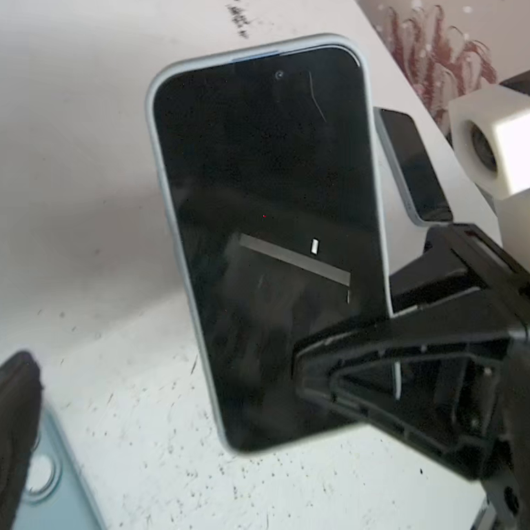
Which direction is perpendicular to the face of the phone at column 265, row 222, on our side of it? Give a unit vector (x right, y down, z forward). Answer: (0.12, 0.55, -0.83)
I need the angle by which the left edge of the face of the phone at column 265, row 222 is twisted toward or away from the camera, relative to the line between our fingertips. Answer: 6° toward the camera.
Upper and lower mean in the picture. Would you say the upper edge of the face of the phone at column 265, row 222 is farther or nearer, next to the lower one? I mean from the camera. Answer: Nearer.
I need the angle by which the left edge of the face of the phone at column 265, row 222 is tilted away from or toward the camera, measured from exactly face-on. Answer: 8° toward the camera.
